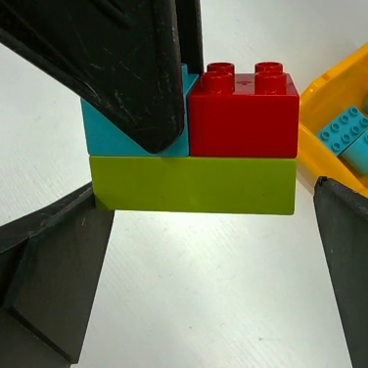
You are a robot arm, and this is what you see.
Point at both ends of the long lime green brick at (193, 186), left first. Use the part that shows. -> (88, 184) and (296, 186)
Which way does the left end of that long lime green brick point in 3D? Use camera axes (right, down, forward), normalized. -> x=-0.98, y=-0.01, z=0.18
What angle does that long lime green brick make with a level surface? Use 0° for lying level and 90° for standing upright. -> 13 deg.
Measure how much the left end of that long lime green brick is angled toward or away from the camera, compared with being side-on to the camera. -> 10 deg away from the camera.
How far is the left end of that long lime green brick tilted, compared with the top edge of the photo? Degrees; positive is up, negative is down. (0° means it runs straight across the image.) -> 1
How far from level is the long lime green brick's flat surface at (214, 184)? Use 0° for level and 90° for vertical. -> 45 deg.
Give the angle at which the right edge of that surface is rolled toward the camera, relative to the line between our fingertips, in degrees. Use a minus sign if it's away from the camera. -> 4
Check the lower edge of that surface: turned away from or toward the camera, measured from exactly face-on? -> Away from the camera.
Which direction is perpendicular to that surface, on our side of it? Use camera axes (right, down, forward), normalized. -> x=-0.16, y=0.45, z=-0.88
